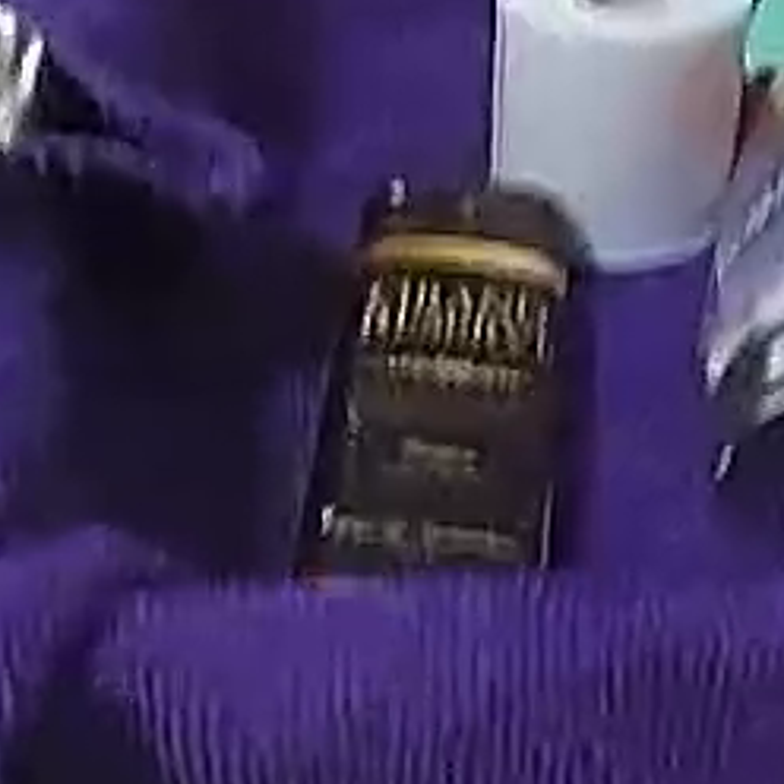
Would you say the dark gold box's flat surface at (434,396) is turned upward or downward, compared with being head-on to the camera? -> upward
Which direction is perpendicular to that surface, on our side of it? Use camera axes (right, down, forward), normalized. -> (0.02, -0.80, -0.60)
